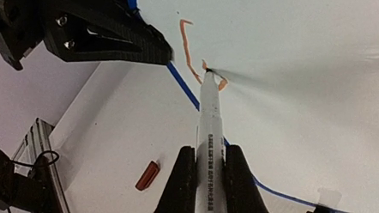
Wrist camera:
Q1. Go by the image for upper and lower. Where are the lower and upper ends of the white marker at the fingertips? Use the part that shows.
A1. column 210, row 212 and column 209, row 71

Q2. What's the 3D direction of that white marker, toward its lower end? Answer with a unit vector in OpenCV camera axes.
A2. [-0.06, 0.59, -0.80]

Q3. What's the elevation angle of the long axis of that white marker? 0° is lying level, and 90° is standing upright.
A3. 22°

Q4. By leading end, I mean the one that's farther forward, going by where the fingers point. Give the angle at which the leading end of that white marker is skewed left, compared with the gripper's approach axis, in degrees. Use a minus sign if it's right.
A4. 1

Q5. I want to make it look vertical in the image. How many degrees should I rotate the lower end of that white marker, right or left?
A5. 0°

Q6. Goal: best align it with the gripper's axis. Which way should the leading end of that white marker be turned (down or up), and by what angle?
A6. Turn it up by 9°

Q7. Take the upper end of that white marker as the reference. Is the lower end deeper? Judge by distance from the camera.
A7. No

